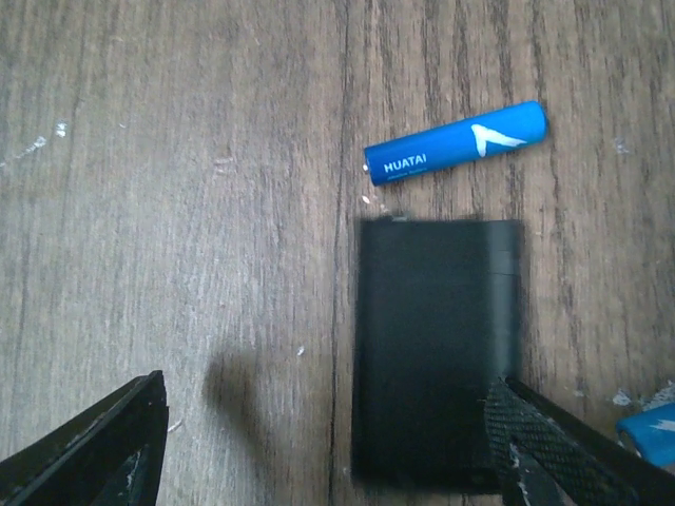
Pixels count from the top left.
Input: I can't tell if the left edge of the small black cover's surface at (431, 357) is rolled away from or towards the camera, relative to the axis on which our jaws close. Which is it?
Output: Away.
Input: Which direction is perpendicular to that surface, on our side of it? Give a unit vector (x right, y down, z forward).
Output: [-0.16, -0.09, -0.98]
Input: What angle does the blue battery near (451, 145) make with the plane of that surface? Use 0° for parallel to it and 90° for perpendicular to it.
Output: 1°.
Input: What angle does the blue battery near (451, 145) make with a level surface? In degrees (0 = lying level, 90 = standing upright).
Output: 1°.
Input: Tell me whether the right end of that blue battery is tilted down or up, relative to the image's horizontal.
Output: Up.
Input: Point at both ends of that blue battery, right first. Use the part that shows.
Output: (545, 118) and (367, 169)
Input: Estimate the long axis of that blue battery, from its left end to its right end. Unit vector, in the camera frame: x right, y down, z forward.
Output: [0.96, -0.26, -0.12]
